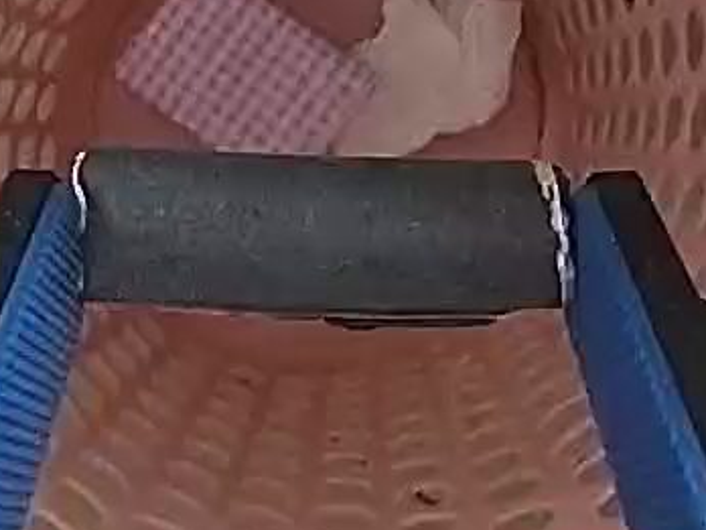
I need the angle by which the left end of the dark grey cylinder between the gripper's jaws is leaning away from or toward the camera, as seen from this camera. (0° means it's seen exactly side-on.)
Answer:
Away by 5°.
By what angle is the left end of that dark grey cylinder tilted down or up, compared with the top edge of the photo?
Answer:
Up by 4°.
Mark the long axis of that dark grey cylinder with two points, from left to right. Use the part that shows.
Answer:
(71, 220) and (562, 255)
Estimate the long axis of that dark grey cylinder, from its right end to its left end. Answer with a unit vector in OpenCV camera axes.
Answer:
(-1.00, -0.07, 0.05)
